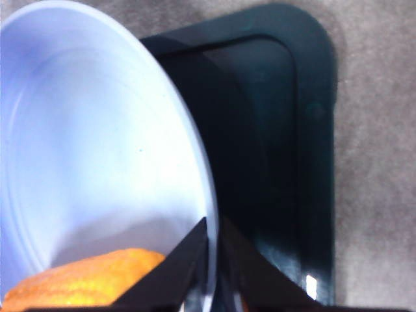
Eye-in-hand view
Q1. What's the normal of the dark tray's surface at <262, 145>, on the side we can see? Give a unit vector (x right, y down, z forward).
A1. x=-0.55, y=0.11, z=-0.83

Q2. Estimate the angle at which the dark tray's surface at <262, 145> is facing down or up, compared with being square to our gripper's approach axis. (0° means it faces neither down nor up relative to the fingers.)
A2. up by 13°

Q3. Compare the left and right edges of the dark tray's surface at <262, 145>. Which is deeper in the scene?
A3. the left edge

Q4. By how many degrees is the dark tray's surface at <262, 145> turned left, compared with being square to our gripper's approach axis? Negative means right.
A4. 34

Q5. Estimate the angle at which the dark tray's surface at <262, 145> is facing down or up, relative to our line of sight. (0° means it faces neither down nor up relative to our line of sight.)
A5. down by 5°

